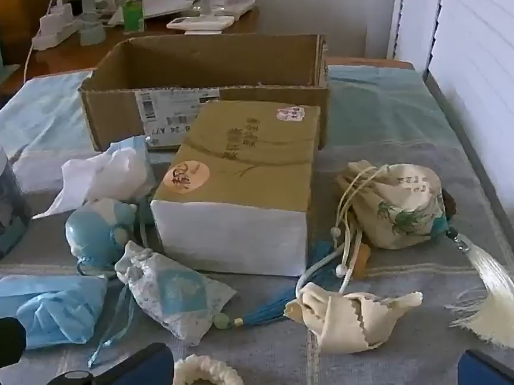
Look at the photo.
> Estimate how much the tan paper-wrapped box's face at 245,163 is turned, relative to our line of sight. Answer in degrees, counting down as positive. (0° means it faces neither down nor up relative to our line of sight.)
-54
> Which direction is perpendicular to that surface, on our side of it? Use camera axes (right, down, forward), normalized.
x=-0.04, y=-0.77, z=-0.64
